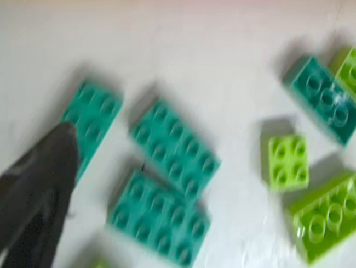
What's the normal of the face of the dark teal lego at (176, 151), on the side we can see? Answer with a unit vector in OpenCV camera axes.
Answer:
[0.14, 0.16, -0.98]
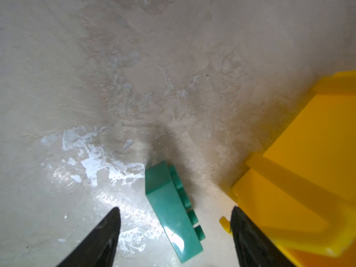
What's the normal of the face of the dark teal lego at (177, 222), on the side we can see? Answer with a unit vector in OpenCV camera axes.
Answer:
[0.20, 0.24, -0.95]
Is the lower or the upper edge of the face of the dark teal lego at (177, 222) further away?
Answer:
Lower
